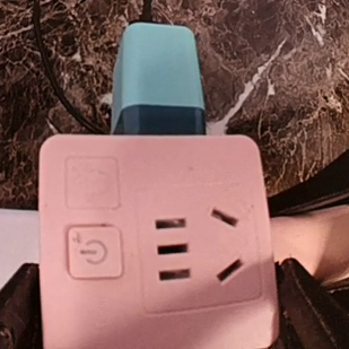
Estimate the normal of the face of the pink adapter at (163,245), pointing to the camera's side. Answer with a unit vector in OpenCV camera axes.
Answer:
x=0.28, y=-0.23, z=-0.93
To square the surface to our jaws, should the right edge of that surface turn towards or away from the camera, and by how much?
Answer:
turn it 15° towards the camera
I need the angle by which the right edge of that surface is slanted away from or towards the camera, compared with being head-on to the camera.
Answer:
15° away from the camera
